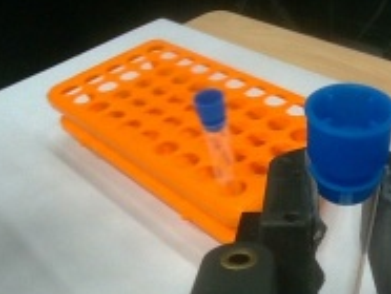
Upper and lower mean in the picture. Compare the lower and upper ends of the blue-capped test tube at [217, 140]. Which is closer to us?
the upper end

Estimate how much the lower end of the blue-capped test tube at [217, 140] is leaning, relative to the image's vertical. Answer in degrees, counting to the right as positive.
12

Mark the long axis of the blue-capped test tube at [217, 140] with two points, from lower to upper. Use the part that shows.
[228, 190] and [207, 89]

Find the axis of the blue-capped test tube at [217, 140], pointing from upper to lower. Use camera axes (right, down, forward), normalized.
[0.18, 0.71, 0.68]

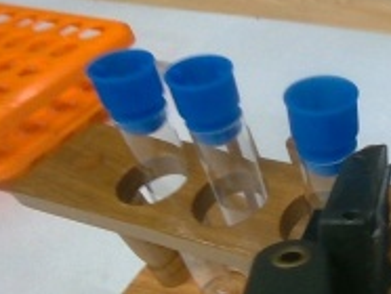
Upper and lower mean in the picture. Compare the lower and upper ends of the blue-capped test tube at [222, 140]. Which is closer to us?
the upper end

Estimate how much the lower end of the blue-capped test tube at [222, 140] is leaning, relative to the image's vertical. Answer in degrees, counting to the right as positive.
21

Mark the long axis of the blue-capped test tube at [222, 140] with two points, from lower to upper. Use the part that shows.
[252, 217] and [191, 57]

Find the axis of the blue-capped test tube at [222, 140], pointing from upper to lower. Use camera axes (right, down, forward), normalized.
[0.31, 0.79, 0.53]

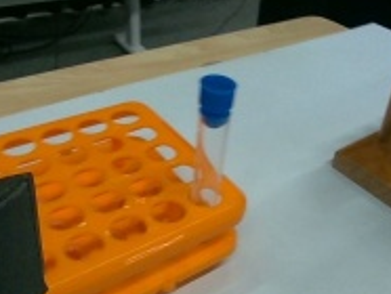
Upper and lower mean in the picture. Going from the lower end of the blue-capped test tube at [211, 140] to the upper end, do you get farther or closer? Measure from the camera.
closer

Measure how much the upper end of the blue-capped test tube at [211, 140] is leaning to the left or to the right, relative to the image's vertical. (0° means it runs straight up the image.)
7 degrees to the right

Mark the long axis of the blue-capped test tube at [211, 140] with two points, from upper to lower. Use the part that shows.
[219, 75] and [204, 203]

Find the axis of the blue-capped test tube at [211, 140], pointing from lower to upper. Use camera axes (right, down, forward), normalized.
[0.07, -0.78, -0.62]

